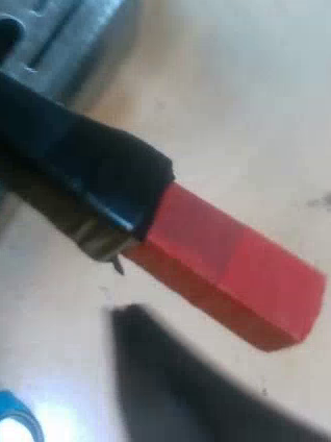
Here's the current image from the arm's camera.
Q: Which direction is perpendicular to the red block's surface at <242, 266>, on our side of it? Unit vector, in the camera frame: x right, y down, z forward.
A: (0.41, -0.31, -0.85)
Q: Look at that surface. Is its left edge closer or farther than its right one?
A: closer
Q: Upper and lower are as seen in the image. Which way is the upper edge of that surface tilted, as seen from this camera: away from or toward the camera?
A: away from the camera
